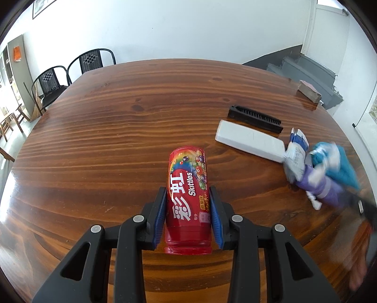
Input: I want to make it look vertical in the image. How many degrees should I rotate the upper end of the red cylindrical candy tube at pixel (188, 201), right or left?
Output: Turn it 2° right.
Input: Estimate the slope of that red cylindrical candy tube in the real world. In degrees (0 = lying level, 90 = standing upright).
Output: 4°.
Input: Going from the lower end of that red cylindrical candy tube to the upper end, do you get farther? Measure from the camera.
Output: Yep.
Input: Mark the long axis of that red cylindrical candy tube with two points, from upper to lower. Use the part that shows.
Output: (187, 146) and (190, 255)
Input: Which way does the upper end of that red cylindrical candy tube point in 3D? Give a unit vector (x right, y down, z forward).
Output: [-0.03, -0.81, 0.58]
